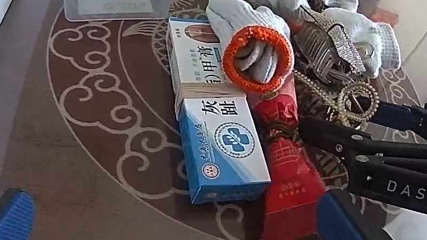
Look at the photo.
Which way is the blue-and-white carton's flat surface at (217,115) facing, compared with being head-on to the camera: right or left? Right.
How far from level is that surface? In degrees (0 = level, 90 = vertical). 3 degrees.
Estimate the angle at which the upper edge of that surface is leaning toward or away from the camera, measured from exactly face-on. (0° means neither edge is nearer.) 40 degrees away.
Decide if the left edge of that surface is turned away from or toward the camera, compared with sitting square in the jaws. Toward.
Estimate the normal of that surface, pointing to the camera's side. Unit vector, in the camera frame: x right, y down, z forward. (0.25, -0.61, -0.76)
